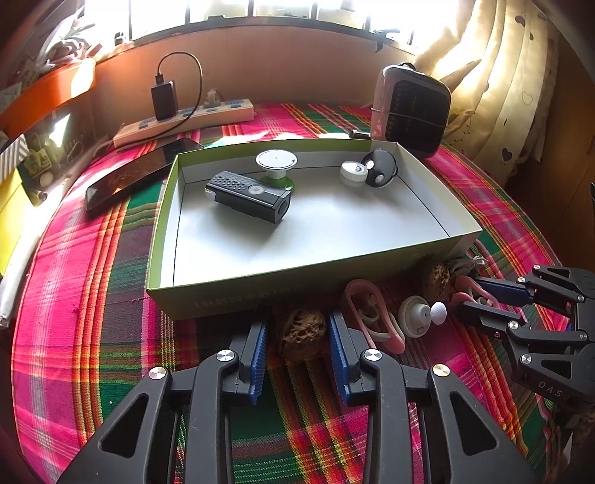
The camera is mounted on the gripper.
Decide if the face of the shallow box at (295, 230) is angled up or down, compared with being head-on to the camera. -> up
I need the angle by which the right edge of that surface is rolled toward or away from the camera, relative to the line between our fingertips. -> 4° away from the camera
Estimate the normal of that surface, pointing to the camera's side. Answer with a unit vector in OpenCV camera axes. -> [0.09, -0.65, -0.76]
